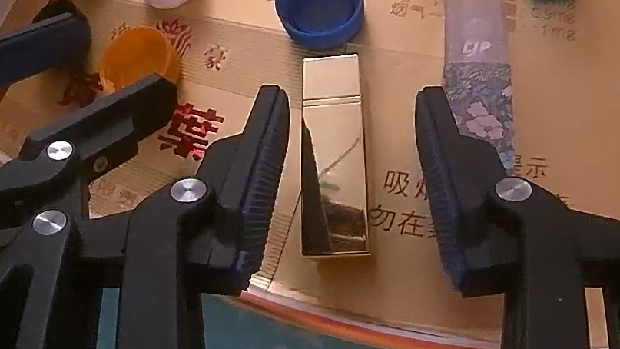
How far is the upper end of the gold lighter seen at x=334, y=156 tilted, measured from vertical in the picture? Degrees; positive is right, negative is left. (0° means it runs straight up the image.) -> -2
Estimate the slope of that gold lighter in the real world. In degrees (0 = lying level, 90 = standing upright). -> 1°
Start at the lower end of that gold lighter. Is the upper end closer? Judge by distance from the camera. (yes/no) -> no
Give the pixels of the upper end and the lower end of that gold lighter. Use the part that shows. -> x=331, y=55 and x=338, y=257
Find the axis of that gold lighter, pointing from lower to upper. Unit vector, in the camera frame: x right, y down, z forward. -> [0.00, -0.95, 0.32]
